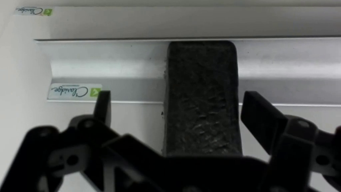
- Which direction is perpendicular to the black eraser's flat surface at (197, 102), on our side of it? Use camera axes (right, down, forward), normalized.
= x=0.05, y=-0.28, z=-0.96
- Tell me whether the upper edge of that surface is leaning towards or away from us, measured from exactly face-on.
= away
